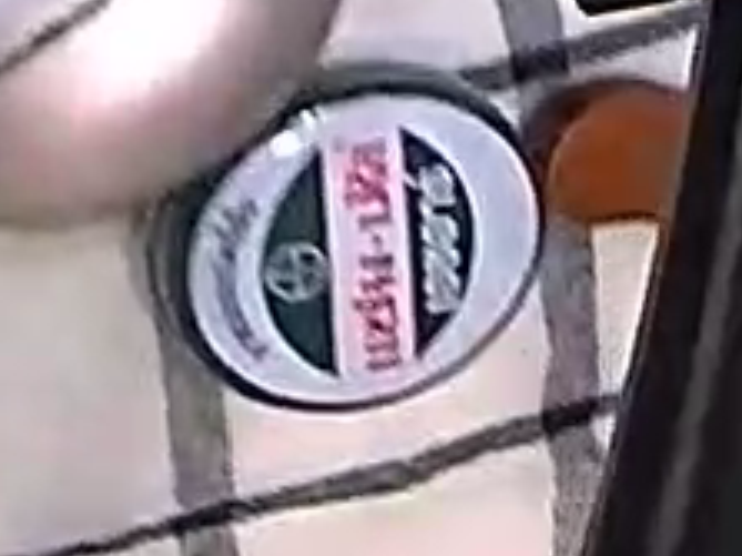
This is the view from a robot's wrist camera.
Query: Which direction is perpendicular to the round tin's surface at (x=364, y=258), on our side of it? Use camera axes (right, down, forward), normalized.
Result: (0.31, 0.34, -0.89)
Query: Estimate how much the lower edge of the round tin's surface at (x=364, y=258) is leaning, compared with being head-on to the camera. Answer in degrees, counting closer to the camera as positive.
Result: -20
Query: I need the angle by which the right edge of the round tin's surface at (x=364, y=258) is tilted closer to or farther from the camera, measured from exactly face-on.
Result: farther by 19°
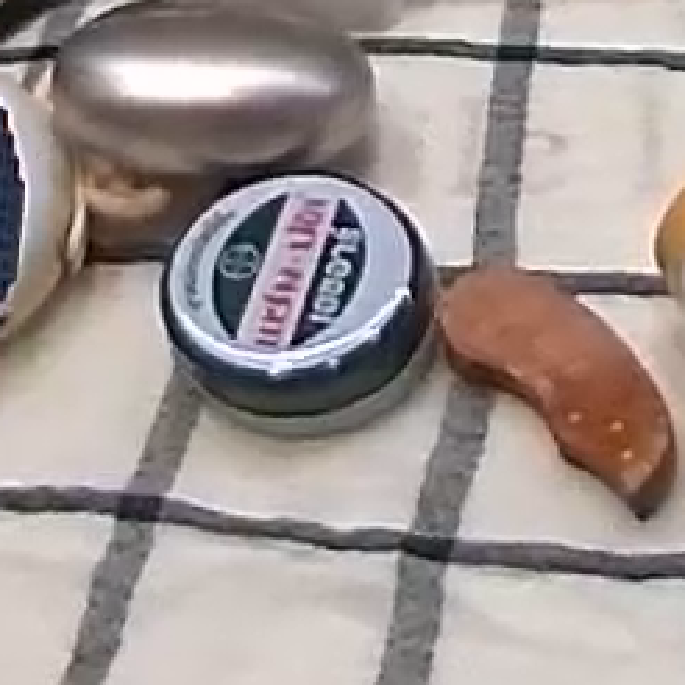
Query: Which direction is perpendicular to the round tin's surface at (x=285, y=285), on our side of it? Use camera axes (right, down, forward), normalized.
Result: (-0.20, -0.56, -0.81)
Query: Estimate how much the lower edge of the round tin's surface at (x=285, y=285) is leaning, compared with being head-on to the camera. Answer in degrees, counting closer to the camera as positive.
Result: 37
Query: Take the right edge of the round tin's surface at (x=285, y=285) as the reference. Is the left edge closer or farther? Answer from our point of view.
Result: farther
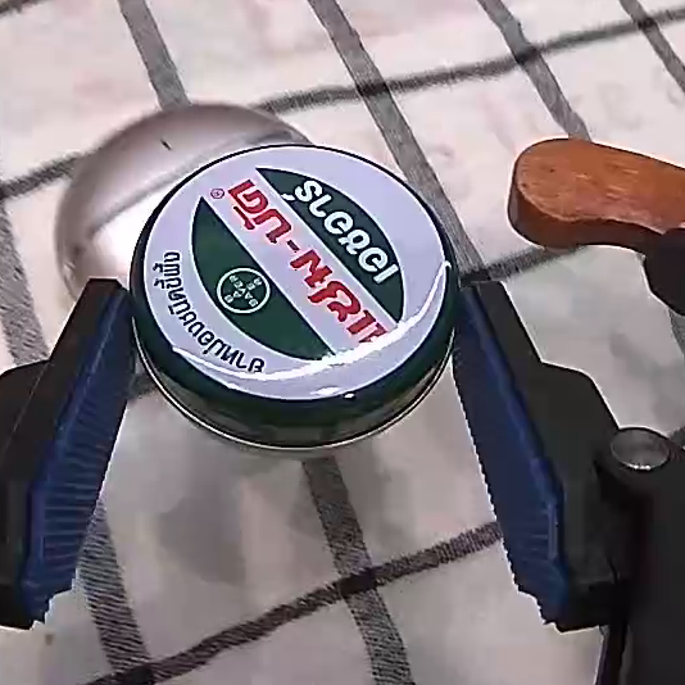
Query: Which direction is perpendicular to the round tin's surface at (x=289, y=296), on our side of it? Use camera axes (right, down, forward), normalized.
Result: (0.08, -0.40, -0.91)
